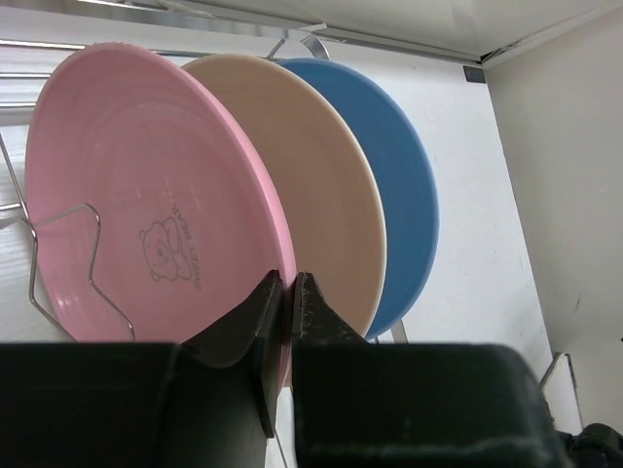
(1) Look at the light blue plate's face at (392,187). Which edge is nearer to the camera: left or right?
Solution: Right
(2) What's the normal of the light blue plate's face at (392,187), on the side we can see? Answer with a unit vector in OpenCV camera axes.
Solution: (-0.55, 0.22, -0.81)
